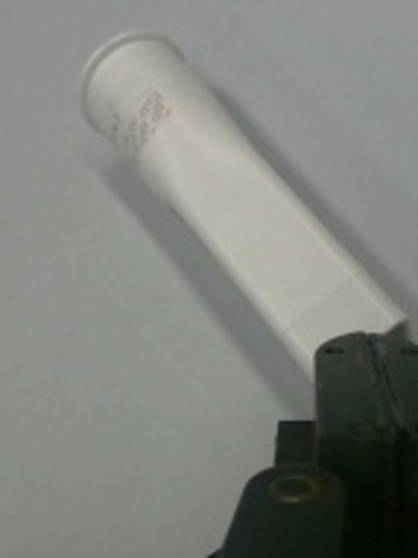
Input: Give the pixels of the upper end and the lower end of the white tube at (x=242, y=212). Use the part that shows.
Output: (x=104, y=45) and (x=364, y=358)
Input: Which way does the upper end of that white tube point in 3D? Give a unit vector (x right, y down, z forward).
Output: [-0.56, -0.72, 0.41]
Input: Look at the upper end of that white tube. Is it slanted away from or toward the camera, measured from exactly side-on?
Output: away
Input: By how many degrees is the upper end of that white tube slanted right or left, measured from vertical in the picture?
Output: left by 40 degrees
